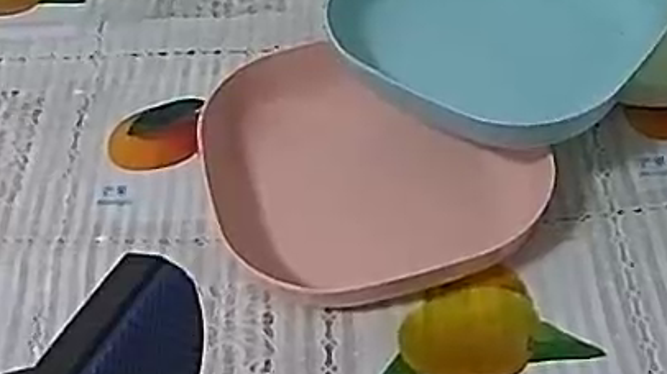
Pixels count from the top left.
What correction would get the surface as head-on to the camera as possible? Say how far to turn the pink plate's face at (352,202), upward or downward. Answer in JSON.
{"turn": "down", "degrees": 37}

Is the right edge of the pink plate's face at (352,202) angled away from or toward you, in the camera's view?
Toward

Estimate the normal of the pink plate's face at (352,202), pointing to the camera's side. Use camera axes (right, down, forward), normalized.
(-0.16, -0.60, -0.78)

